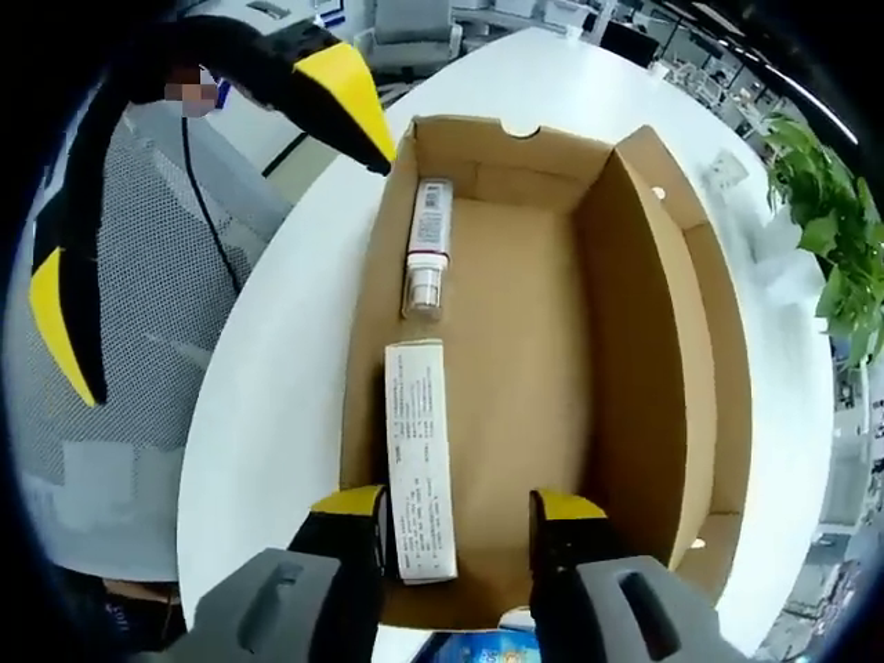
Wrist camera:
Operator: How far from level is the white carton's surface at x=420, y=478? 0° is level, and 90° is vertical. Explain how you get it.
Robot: Normal (right, down, forward): [0.05, -0.36, -0.93]
Up: [0.00, -0.33, -0.94]
Result: 3 degrees
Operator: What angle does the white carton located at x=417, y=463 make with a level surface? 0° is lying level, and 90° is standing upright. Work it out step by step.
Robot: Ends: lower x=429, y=583; upper x=411, y=341
Axis, upper to lower (right, down, forward): [0.06, 0.93, -0.36]
Up: [0.00, -0.33, -0.94]
Result: 2 degrees
